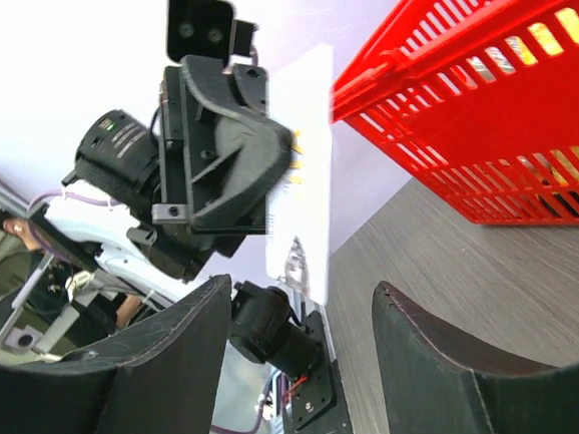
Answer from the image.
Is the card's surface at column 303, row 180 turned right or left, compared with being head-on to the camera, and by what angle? 65° left
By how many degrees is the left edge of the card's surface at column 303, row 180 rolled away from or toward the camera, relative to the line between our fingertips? 64° away
